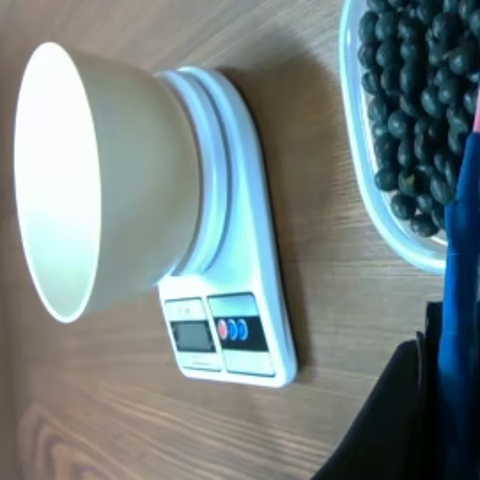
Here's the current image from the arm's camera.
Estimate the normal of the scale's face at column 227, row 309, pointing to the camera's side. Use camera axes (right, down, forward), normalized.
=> x=-0.86, y=0.20, z=-0.47
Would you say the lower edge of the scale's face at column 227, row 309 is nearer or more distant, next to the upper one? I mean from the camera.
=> more distant
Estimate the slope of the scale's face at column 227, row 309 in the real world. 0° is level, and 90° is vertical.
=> 4°
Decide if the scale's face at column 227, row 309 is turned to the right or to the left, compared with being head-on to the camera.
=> left
